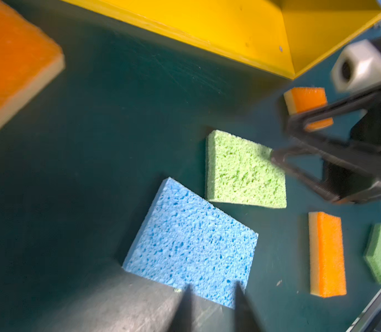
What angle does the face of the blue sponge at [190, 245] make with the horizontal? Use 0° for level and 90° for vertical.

1°

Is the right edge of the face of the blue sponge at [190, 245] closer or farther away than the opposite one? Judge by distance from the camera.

farther away

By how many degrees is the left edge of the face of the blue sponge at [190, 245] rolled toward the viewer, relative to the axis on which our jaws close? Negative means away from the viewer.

32

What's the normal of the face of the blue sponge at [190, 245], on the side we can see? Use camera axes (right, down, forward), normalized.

(0.44, -0.20, -0.87)

